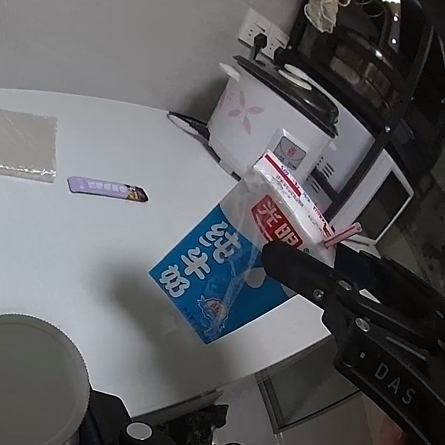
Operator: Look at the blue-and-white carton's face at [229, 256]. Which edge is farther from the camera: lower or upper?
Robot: lower
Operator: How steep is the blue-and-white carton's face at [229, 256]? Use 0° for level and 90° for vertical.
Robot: 88°
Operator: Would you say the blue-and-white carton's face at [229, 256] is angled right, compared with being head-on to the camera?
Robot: no
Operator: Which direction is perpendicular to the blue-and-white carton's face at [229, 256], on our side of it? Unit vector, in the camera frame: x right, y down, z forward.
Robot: [-0.29, 0.41, -0.87]
